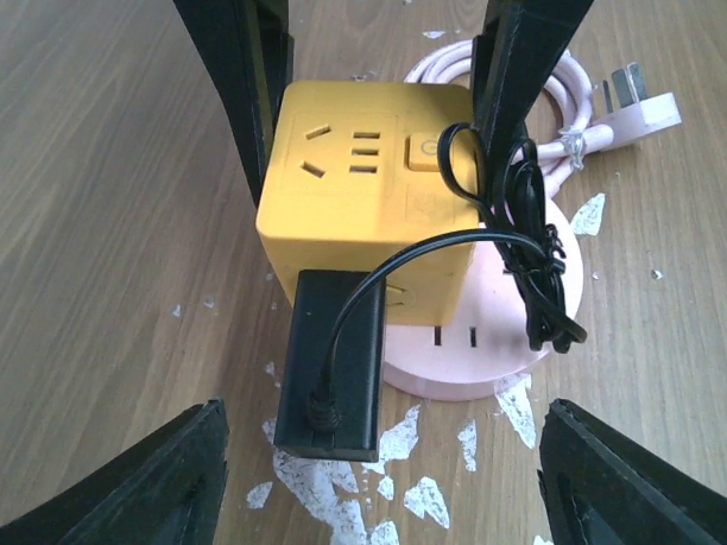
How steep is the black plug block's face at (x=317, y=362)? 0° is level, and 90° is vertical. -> 1 degree
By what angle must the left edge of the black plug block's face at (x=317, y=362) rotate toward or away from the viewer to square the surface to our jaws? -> Turn it 2 degrees toward the viewer
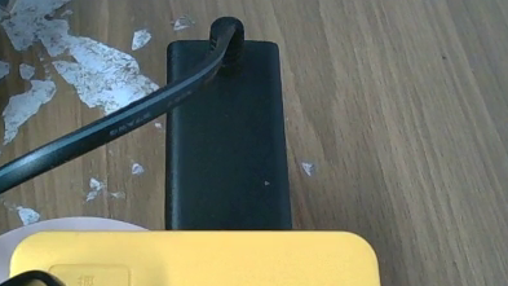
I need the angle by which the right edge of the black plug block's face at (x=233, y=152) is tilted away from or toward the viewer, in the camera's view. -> 4 degrees away
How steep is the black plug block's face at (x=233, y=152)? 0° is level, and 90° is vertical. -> 3 degrees
